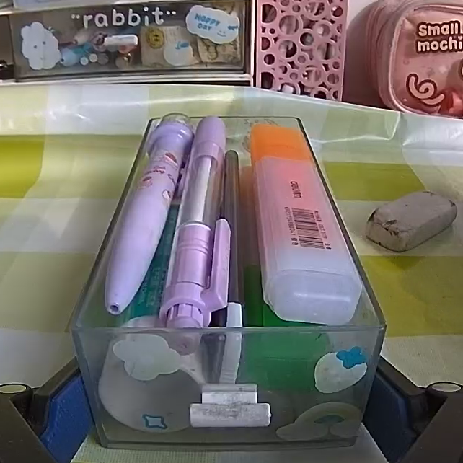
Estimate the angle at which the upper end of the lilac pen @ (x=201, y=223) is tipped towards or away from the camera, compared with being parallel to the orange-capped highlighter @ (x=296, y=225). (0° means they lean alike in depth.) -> 0°.
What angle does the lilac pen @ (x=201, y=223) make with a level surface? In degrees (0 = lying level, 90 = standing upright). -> 1°.
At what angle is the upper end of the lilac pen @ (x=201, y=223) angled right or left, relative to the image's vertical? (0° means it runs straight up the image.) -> 3° right.
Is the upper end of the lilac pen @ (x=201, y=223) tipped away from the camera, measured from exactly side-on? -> Yes.
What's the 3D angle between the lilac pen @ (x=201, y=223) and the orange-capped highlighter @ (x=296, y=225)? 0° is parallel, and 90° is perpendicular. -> 1°.
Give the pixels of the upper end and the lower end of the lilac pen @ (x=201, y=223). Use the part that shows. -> (x=207, y=116) and (x=197, y=329)
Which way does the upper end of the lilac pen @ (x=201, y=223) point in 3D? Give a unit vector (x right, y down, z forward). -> x=-0.03, y=-0.50, z=0.87
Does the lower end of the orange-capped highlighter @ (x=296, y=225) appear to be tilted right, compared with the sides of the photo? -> Yes.
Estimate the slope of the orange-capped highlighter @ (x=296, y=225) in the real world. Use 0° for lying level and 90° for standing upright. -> 1°.
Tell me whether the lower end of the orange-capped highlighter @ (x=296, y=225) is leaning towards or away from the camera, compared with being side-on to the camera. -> Towards the camera.
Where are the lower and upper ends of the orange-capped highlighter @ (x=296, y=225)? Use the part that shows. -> (x=319, y=330) and (x=272, y=120)
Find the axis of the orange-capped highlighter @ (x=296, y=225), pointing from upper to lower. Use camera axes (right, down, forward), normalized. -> x=0.00, y=0.50, z=-0.87
